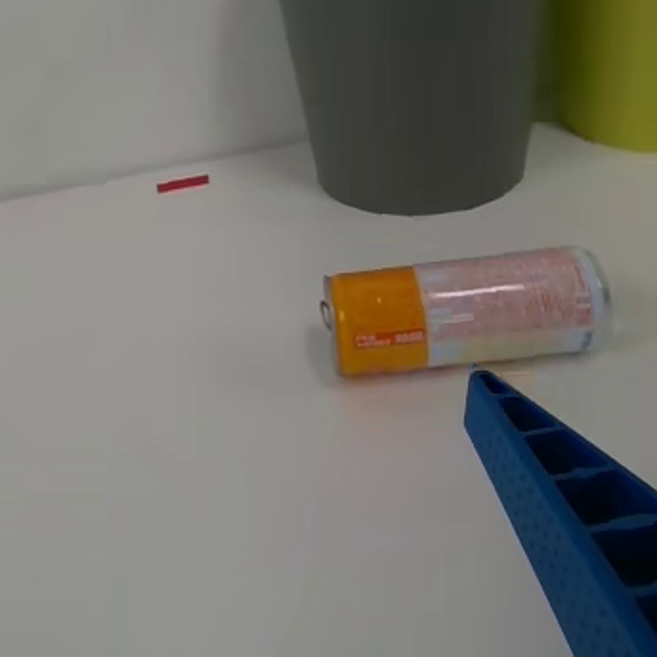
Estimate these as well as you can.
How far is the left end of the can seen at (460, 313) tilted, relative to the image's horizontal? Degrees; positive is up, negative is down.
-7
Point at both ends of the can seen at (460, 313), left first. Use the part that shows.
(324, 331) and (610, 294)
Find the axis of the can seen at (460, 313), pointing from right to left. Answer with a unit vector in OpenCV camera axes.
x=-0.99, y=0.14, z=-0.03
